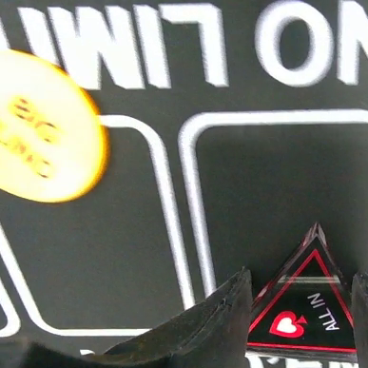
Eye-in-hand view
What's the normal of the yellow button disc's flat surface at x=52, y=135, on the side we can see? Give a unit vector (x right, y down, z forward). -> [-0.28, 0.31, -0.91]
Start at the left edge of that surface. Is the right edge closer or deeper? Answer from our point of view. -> closer
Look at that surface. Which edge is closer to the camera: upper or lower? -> the upper edge
